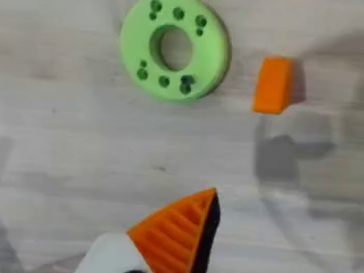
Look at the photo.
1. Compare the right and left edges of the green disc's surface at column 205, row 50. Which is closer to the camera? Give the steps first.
Normal (right, down, forward): x=-0.35, y=0.14, z=-0.93
Result: The right edge.
